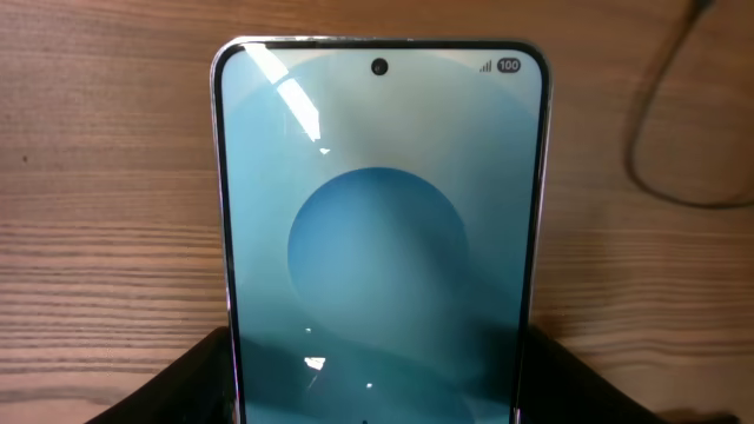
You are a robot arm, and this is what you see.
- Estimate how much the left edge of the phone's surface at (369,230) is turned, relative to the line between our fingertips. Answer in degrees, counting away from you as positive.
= 0
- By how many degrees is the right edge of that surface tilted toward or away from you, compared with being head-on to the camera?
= Toward by 2 deg.
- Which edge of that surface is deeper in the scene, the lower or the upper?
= Lower.
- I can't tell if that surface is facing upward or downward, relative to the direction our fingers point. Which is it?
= Up.
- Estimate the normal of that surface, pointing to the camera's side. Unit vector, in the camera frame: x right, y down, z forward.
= x=-0.01, y=0.20, z=-0.98
